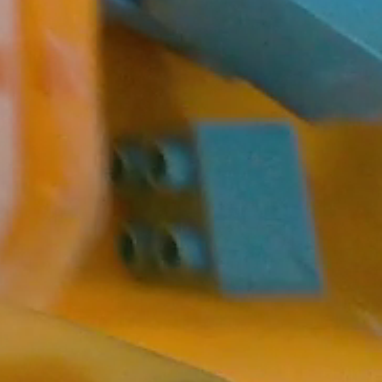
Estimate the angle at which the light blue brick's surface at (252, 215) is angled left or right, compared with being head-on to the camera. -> right by 30°
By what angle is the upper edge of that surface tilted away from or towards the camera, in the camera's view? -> away from the camera by 3°
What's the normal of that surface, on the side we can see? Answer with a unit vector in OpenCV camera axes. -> x=0.45, y=-0.06, z=-0.89
